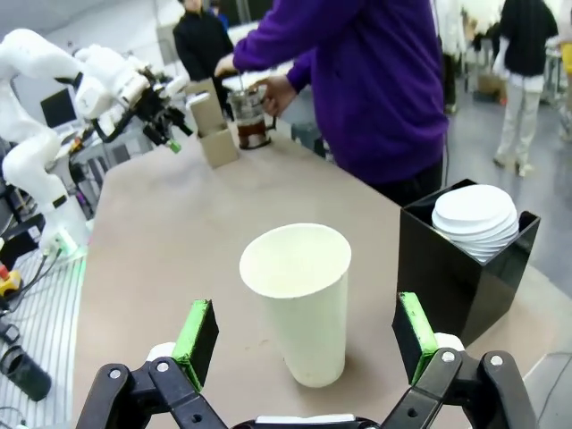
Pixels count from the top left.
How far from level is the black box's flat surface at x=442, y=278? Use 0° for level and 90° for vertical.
90 degrees
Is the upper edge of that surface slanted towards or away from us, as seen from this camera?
towards us
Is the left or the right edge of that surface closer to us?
the right edge
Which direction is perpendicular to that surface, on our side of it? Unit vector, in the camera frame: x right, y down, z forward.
[-0.89, 0.36, -0.26]
